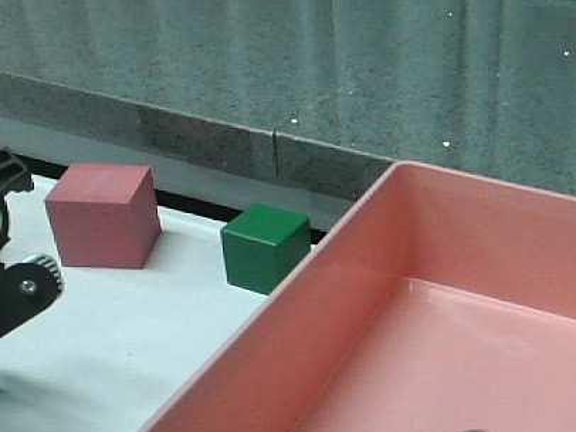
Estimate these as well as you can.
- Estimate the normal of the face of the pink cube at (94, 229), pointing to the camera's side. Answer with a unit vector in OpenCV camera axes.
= (-0.14, 0.50, -0.85)
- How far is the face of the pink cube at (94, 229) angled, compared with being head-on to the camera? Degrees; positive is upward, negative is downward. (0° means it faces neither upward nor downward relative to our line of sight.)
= -34
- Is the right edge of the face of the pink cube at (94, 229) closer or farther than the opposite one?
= Closer.
